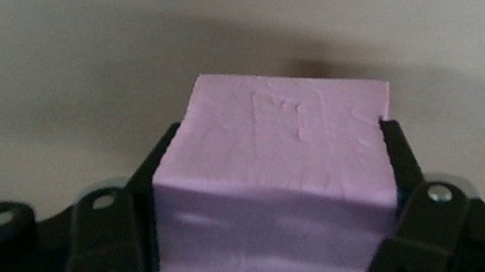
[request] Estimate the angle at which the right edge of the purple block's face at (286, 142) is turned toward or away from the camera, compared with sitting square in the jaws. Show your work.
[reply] Normal (right, down, forward): (-0.02, -0.85, -0.52)
Line between the fingertips: (0.99, 0.01, -0.14)
Result: 3° away from the camera
